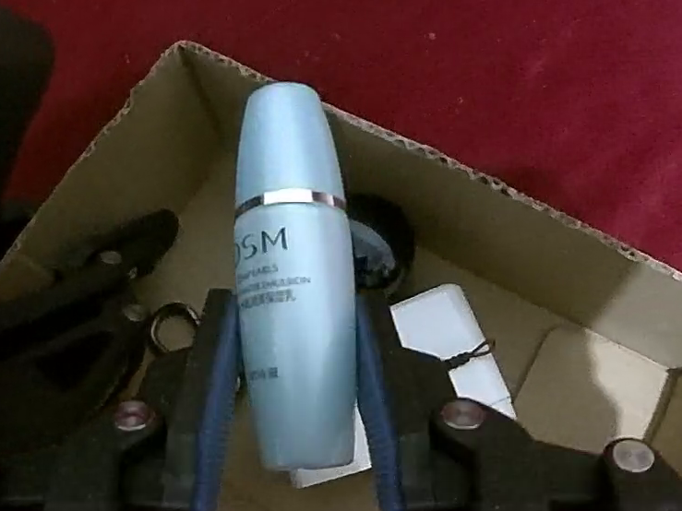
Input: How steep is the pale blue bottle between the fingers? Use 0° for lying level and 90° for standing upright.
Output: 12°
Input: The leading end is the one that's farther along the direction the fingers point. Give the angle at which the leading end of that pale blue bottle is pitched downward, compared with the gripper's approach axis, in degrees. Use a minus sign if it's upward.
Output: -57
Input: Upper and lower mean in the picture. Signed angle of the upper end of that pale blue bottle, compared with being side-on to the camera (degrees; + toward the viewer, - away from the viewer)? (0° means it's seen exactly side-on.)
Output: -7
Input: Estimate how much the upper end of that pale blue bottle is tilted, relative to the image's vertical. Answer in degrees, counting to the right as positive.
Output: -2
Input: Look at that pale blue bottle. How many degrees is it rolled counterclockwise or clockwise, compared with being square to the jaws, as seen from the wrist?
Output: 3° CCW
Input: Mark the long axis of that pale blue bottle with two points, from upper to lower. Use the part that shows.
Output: column 287, row 82 and column 303, row 469
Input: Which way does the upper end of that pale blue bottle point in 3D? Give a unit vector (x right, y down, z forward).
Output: x=-0.06, y=-0.99, z=0.14
